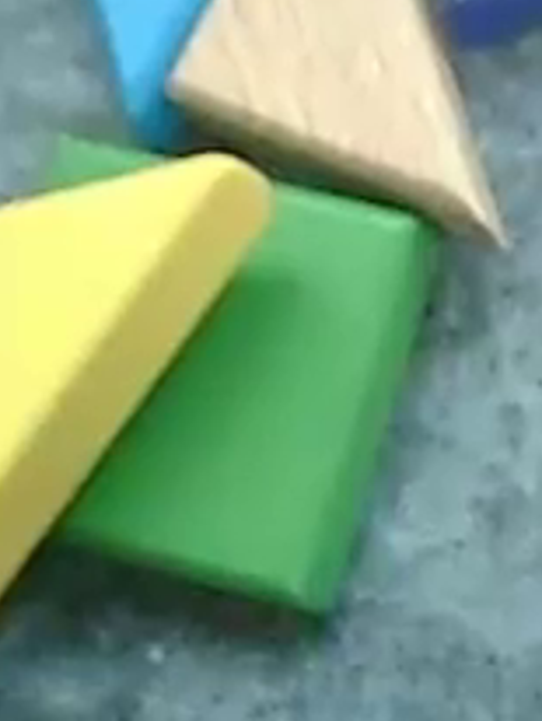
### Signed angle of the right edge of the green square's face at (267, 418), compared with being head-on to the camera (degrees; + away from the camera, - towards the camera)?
-17

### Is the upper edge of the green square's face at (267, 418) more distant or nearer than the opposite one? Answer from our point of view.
More distant

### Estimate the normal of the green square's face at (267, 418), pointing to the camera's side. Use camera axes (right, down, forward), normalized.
[-0.28, -0.28, -0.92]

